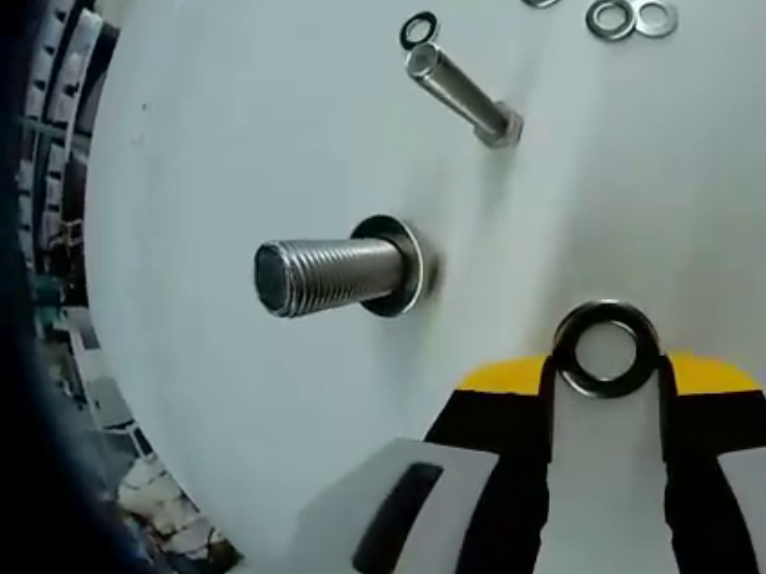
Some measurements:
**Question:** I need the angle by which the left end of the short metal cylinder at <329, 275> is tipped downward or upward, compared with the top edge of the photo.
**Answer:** Down by 7 degrees

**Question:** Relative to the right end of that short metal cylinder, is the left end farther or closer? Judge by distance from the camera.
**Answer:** Closer

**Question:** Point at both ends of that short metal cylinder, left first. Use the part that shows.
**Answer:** <255, 283> and <405, 265>

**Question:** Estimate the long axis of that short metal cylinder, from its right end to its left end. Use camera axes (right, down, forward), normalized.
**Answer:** x=-0.54, y=0.13, z=-0.83

